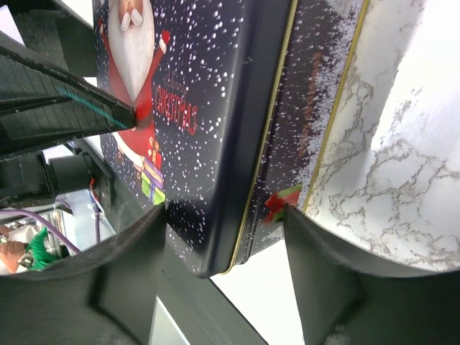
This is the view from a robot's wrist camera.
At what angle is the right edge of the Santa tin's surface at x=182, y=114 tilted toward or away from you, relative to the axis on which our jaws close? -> 51° toward me
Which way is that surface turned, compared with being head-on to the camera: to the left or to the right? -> To the left
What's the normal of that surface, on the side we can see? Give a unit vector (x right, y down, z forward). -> x=-0.77, y=0.17, z=-0.61
